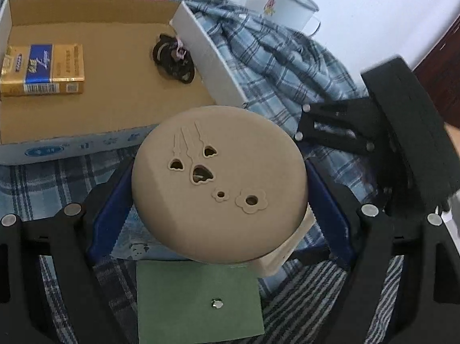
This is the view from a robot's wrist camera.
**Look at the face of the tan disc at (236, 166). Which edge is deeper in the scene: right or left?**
Right

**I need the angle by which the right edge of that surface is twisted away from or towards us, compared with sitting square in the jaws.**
5° away

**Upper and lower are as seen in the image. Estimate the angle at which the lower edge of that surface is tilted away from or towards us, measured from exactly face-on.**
30° towards

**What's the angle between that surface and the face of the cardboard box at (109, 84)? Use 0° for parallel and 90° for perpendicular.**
22°

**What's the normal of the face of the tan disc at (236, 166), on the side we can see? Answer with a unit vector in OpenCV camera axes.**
[0.12, -0.47, -0.87]

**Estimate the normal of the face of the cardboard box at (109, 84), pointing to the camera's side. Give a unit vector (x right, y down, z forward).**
[0.47, -0.38, -0.80]

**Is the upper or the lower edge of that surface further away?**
Upper

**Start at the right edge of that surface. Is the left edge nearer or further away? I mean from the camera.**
Nearer

